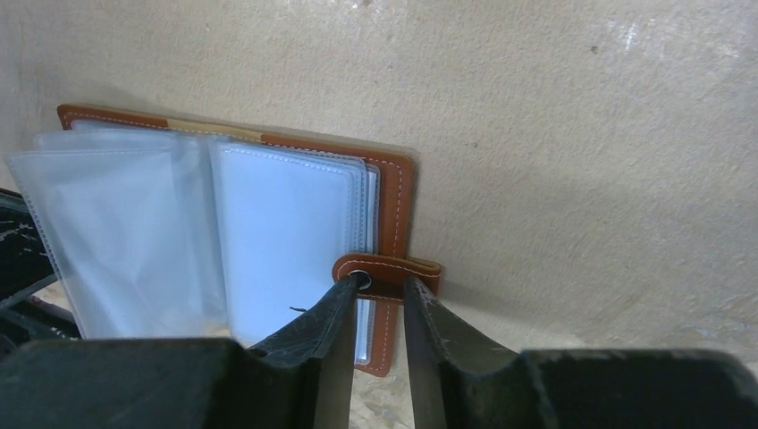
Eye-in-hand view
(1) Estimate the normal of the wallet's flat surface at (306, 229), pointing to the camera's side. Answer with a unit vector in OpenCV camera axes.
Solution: (-0.24, 0.35, -0.90)
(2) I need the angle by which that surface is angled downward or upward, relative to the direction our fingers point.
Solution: up by 24°
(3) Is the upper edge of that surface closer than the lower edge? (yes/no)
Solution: yes
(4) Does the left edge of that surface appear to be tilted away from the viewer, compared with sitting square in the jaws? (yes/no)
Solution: yes
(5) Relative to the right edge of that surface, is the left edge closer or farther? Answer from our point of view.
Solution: farther
